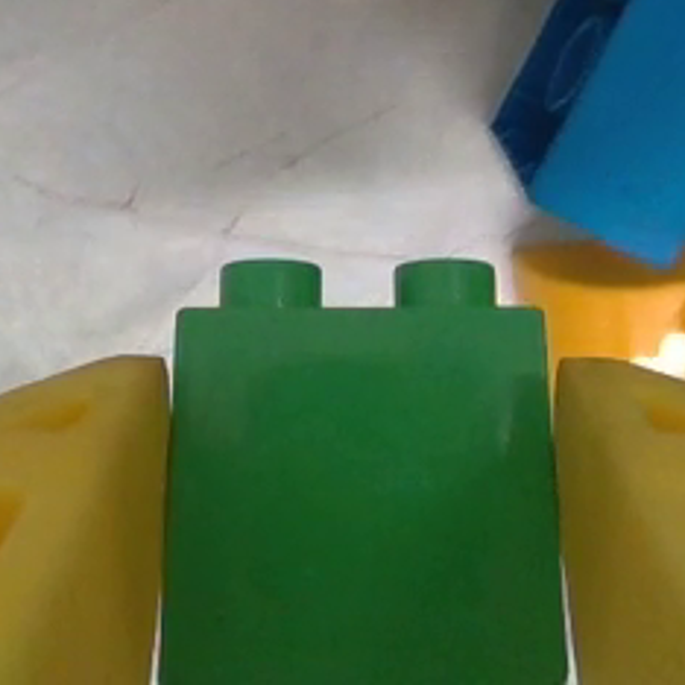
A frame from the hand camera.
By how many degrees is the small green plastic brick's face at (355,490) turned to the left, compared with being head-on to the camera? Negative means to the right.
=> -2
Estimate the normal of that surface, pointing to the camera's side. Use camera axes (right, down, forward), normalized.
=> (0.02, -0.07, -1.00)
